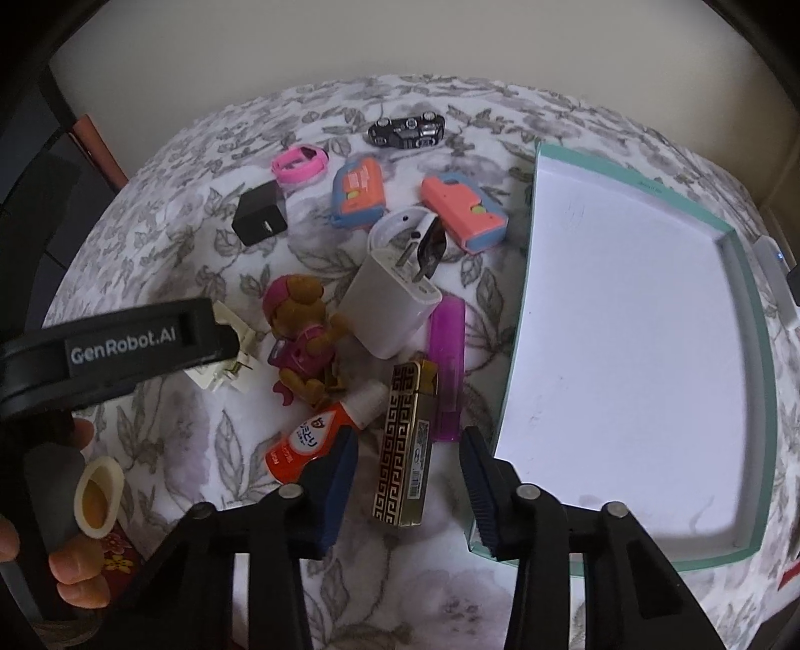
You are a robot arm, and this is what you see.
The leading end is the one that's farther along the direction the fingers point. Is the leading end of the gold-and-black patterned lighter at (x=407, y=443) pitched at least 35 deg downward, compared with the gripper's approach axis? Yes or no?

no

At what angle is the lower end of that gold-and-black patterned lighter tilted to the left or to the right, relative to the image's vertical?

7 deg to the left

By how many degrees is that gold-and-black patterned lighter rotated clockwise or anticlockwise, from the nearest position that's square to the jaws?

8 deg clockwise

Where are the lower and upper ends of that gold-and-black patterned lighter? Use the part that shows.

(x=396, y=527) and (x=416, y=358)

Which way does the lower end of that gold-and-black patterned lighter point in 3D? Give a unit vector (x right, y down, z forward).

x=-0.12, y=0.92, z=-0.38

